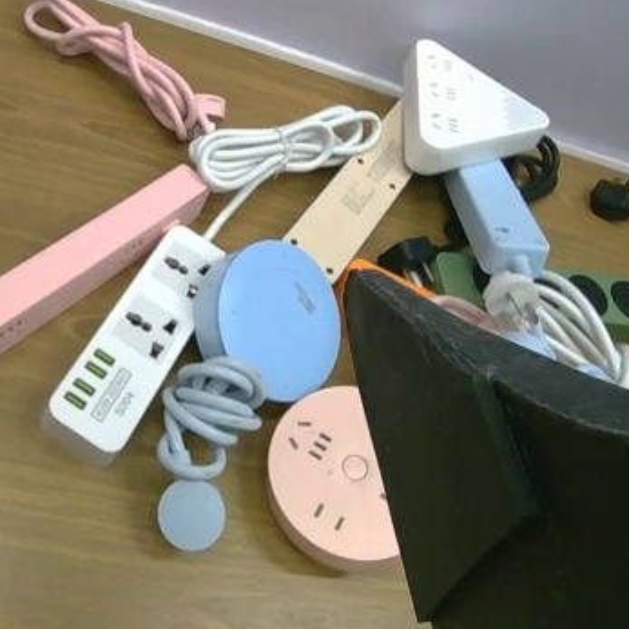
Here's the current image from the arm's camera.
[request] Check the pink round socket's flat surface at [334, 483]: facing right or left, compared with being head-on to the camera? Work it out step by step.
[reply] Normal (right, down, forward): (0.11, -0.48, -0.87)
Result: right
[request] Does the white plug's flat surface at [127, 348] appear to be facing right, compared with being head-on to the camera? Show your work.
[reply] Normal (right, down, forward): (0.43, -0.43, -0.80)
Result: yes
